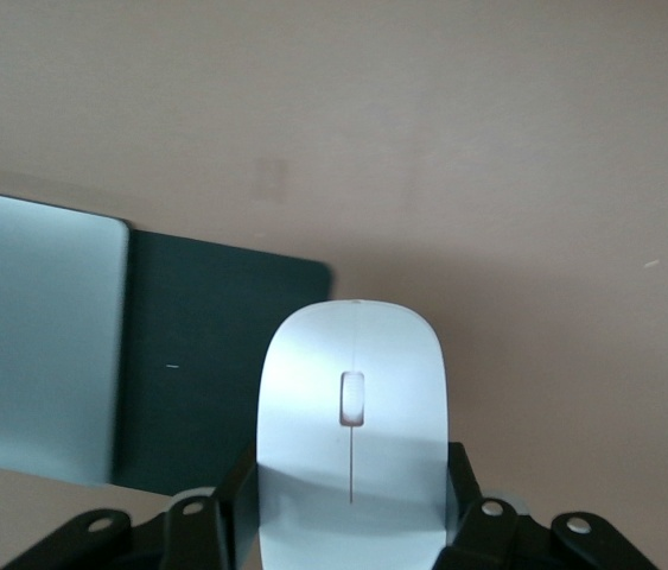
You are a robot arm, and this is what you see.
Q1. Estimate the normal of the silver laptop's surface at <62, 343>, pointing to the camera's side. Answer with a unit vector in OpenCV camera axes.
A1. [-0.15, 0.17, -0.97]

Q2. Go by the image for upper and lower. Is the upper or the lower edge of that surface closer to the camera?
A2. The upper edge

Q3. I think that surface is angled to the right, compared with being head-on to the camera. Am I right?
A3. No

